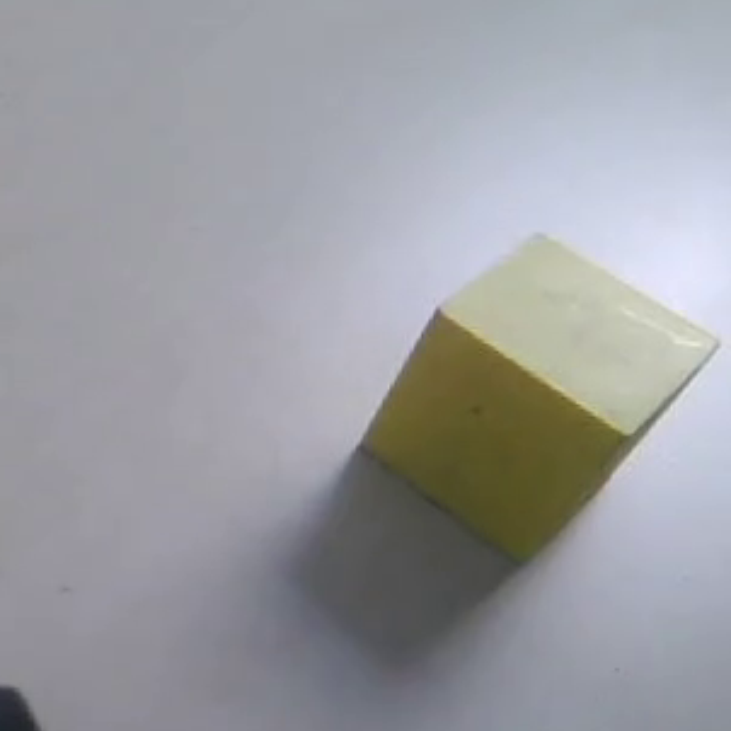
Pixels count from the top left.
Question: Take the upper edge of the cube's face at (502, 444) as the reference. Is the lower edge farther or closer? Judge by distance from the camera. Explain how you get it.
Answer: Normal (right, down, forward): x=-0.58, y=0.47, z=-0.66
Result: farther

